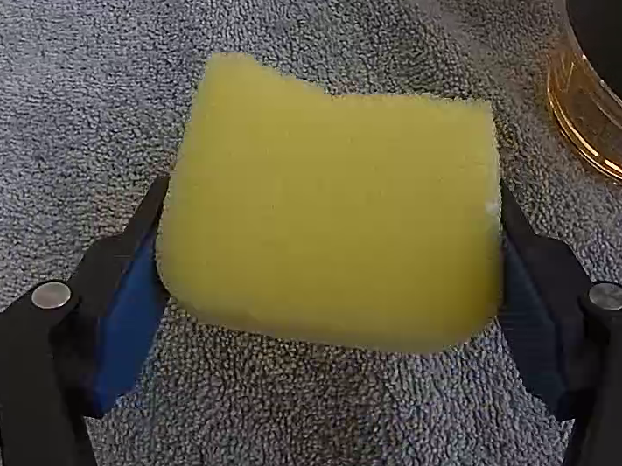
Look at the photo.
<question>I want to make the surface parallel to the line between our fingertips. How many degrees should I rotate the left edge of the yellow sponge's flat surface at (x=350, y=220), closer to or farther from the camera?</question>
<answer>Turn it 4 degrees farther from the camera.</answer>
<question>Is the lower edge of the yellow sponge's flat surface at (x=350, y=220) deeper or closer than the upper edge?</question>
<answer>Closer.</answer>
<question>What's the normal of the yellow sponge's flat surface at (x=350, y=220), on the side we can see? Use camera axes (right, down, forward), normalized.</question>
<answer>(0.06, -0.29, -0.95)</answer>
